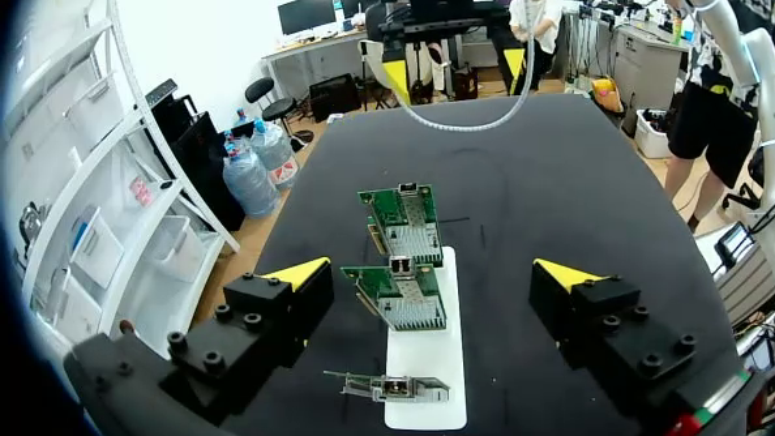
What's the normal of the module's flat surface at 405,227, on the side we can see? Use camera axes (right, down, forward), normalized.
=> [-0.10, 0.71, -0.70]
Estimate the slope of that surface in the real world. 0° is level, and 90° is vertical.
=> 85°
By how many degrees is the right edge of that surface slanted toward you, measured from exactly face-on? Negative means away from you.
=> 4
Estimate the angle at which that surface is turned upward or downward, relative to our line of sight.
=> 47° downward
